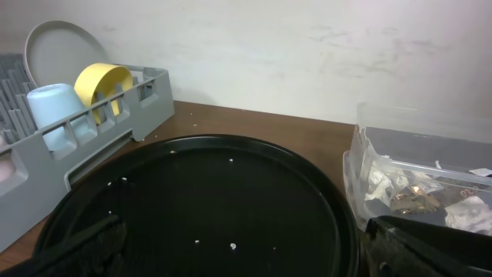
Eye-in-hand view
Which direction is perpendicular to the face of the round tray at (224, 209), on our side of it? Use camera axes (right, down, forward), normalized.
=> (0.04, -0.87, -0.49)
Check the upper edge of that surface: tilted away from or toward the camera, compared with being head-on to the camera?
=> away from the camera
